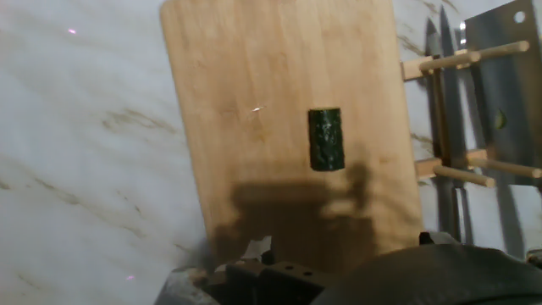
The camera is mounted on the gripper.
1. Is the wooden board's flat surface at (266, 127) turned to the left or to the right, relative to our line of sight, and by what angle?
to the right by 4 degrees
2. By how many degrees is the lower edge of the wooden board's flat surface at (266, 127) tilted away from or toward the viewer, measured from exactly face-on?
away from the viewer by 2 degrees
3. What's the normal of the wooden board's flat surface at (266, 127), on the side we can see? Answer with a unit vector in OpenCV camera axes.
x=0.08, y=0.10, z=-0.99
